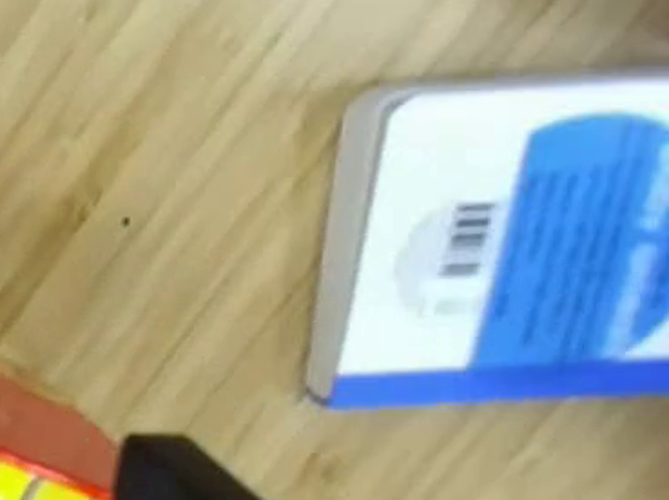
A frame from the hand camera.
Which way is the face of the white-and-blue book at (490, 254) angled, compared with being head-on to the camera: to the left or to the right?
to the right
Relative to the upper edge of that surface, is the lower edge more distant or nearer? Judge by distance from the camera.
more distant
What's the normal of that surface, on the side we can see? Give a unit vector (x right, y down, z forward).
x=0.51, y=0.31, z=-0.80
